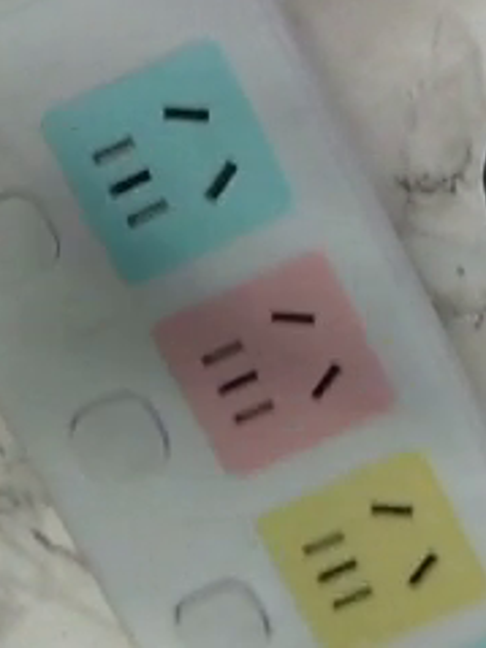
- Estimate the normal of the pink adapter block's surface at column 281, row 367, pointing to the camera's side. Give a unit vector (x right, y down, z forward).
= [0.00, 0.43, -0.90]
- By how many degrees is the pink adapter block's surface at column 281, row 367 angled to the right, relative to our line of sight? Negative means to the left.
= 2
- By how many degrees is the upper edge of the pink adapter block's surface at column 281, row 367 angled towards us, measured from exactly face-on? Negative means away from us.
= 27
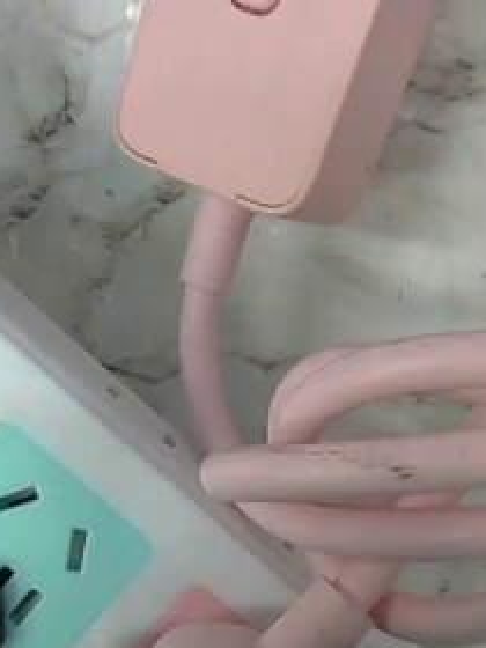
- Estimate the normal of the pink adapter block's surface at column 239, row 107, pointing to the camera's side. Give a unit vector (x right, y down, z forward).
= [-0.33, 0.13, -0.94]
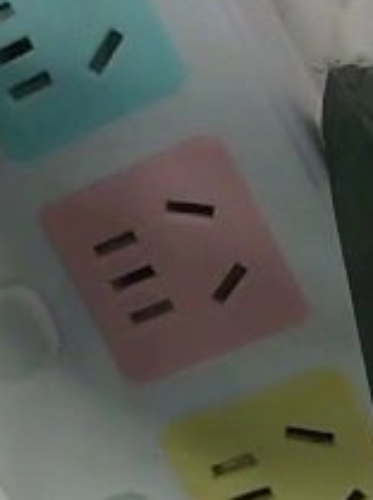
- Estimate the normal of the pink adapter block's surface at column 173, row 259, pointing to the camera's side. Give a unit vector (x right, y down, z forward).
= [-0.17, 0.40, -0.90]
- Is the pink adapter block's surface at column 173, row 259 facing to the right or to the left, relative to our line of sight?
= to the left
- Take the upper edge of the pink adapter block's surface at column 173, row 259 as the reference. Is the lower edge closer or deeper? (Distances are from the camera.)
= deeper
